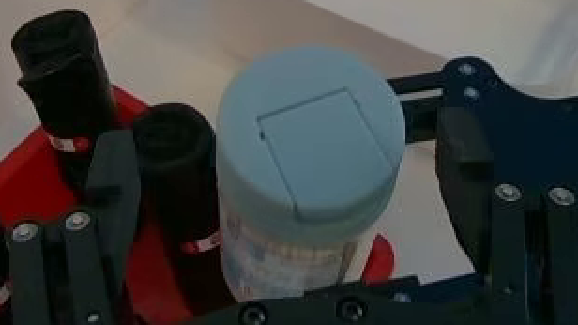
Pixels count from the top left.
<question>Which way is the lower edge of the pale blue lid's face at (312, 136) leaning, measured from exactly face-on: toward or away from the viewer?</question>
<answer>Toward the viewer.</answer>
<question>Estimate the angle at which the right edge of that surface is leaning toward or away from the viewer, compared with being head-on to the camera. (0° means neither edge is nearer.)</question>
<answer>Away from the viewer by 1°.</answer>
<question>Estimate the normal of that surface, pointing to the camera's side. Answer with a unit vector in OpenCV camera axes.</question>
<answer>[0.00, -0.49, -0.87]</answer>
